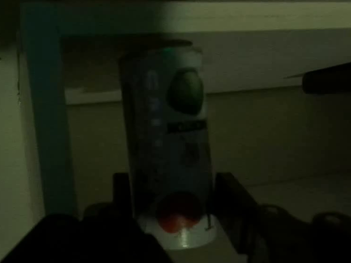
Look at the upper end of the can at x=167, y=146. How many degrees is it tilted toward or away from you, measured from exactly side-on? toward me by 4 degrees
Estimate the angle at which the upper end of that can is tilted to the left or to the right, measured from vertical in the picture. to the left by 6 degrees
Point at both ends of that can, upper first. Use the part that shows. x=156, y=43 and x=178, y=249
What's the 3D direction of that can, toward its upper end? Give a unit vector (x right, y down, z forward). [-0.11, -0.99, -0.02]
